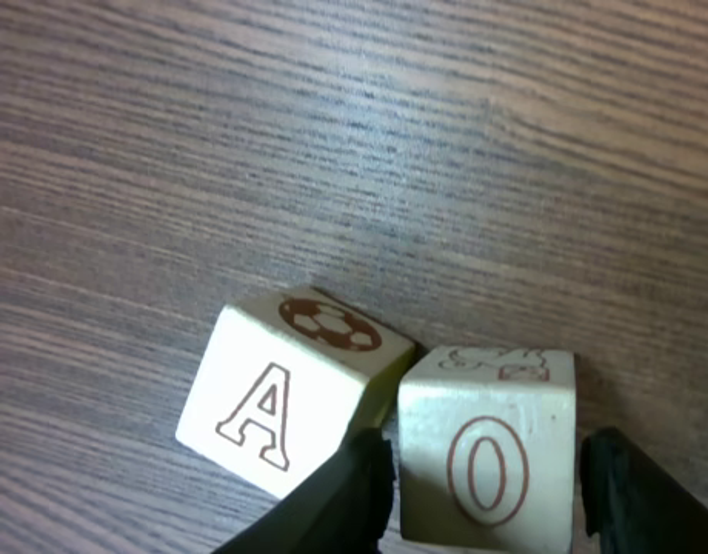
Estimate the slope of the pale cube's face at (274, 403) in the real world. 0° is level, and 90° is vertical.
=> 1 degree
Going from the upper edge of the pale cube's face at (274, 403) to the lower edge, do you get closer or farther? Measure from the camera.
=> farther
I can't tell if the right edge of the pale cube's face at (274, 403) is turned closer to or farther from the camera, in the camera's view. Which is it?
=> closer to the camera
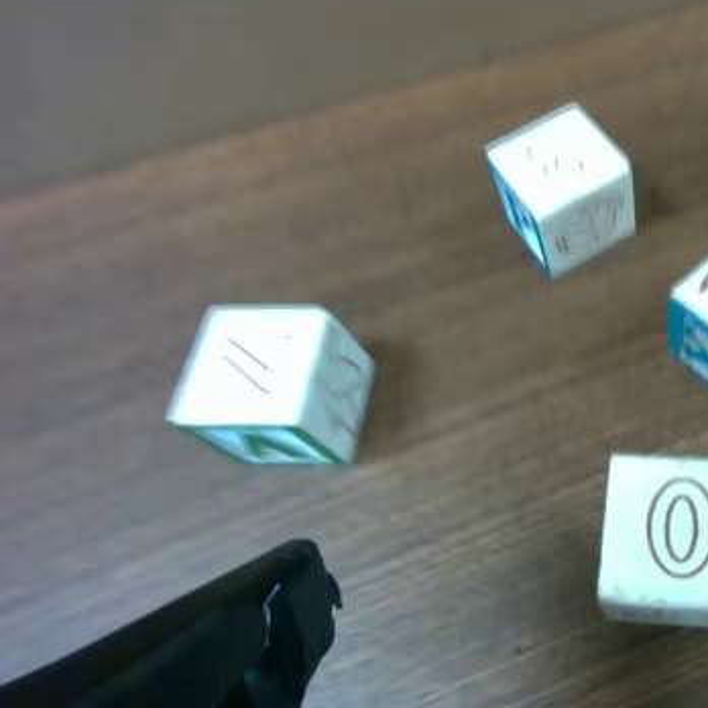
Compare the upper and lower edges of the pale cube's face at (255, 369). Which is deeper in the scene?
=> the upper edge
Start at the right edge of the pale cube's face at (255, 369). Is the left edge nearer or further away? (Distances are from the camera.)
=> further away
